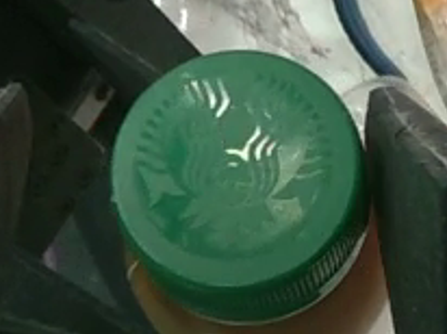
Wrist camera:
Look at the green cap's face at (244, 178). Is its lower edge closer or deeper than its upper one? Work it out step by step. Normal (right, down, forward): (-0.18, -0.32, -0.93)
Result: Closer
